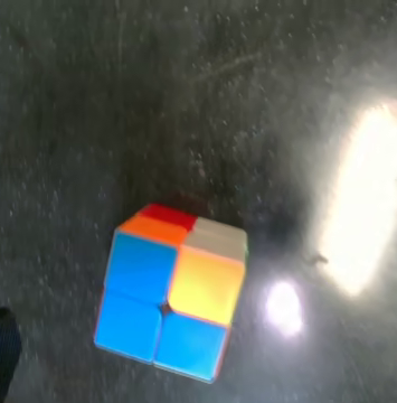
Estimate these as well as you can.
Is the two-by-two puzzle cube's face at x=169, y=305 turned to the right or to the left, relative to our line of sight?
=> left
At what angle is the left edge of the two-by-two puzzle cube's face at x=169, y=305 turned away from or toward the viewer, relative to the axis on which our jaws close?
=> away by 6°
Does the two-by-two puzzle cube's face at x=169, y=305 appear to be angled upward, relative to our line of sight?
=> nope
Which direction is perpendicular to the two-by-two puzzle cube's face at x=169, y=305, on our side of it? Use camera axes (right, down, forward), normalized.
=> x=-0.11, y=0.12, z=-0.99
